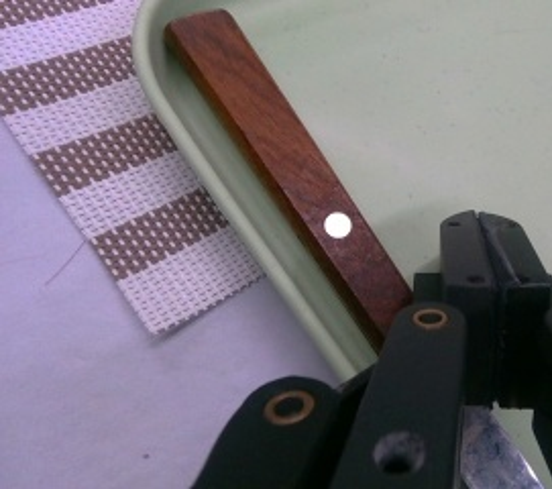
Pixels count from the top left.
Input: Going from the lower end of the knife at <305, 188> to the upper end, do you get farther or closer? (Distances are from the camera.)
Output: farther
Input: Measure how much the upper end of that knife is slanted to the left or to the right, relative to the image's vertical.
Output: 34 degrees left
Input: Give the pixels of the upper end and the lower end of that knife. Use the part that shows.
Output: <186, 14> and <403, 331>
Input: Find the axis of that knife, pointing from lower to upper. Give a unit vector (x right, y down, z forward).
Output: x=-0.51, y=-0.81, z=0.28
